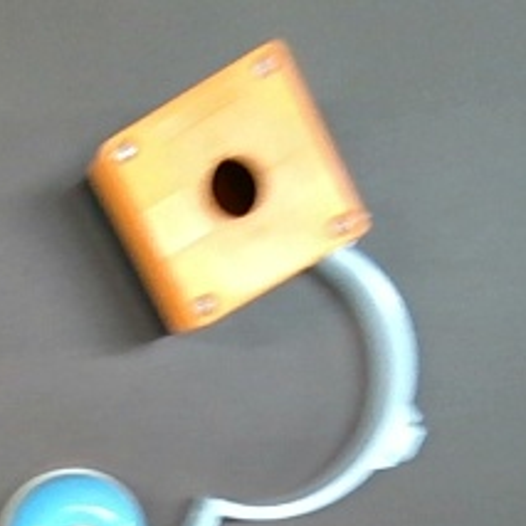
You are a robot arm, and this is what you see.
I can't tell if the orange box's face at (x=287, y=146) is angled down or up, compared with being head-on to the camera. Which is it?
Up

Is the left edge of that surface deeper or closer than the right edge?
Closer

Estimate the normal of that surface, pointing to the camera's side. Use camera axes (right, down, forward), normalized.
x=0.30, y=-0.13, z=-0.94

